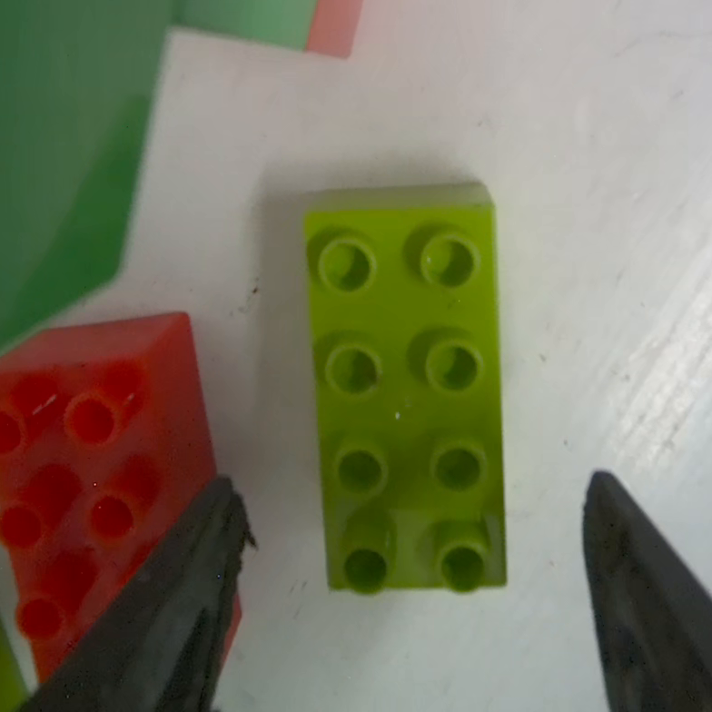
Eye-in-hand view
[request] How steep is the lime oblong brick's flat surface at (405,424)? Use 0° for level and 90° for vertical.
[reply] 1 degree
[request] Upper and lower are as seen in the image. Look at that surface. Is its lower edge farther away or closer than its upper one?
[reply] farther away
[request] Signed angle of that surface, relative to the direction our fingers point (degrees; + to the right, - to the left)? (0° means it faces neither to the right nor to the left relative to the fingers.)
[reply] -2
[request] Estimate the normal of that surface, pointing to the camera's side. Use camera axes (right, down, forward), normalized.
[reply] x=-0.13, y=0.42, z=-0.90
